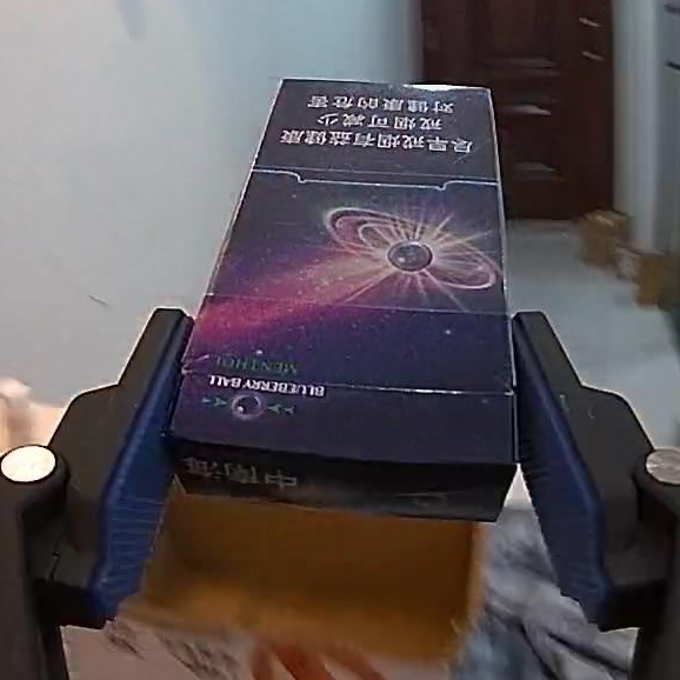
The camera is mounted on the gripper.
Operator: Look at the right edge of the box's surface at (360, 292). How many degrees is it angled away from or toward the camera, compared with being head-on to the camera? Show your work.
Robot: Normal (right, down, forward): x=-0.01, y=-0.60, z=-0.80
Result: 0 degrees
